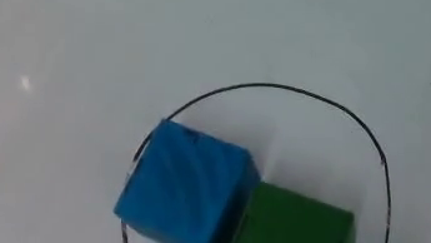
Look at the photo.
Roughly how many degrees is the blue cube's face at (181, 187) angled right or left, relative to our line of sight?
14° left

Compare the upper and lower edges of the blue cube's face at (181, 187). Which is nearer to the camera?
lower

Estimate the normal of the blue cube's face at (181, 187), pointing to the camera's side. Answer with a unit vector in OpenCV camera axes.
[-0.19, -0.34, -0.92]

